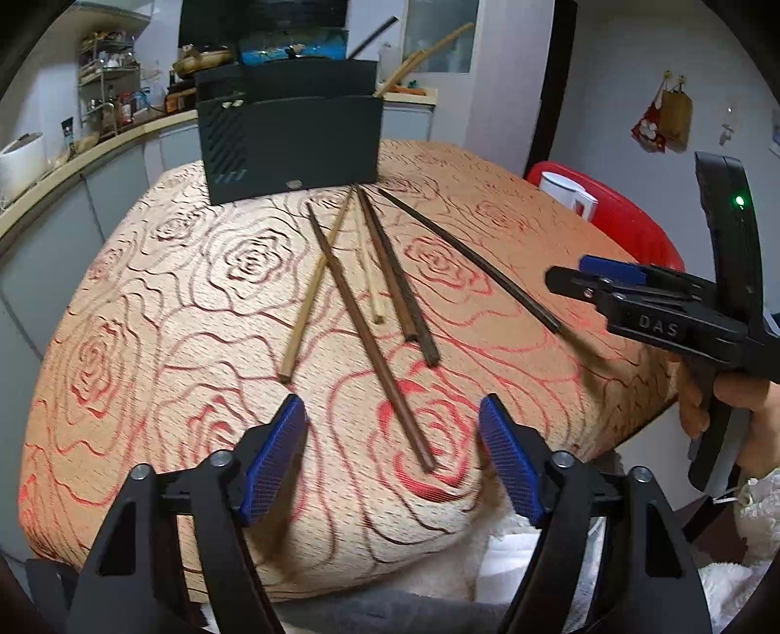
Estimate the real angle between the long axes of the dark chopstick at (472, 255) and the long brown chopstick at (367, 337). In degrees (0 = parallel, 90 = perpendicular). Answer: 9 degrees
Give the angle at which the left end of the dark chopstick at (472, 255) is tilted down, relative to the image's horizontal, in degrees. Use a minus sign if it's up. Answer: -38
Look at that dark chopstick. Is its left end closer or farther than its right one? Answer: farther
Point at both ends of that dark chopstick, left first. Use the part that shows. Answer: (376, 188) and (560, 331)
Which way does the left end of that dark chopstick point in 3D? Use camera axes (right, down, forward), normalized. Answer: (-0.51, -0.62, 0.59)
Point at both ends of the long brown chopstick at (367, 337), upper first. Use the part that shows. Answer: (306, 202) and (432, 471)
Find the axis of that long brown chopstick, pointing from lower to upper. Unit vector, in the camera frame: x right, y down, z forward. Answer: (-0.38, -0.66, 0.65)
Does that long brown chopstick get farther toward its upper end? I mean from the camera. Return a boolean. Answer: true
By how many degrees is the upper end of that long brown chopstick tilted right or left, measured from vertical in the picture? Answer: 25 degrees left
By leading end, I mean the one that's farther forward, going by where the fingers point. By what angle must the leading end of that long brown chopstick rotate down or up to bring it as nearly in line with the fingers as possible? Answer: turn it 31 degrees down
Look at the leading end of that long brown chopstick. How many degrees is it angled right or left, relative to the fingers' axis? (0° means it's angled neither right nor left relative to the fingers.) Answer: 25 degrees left
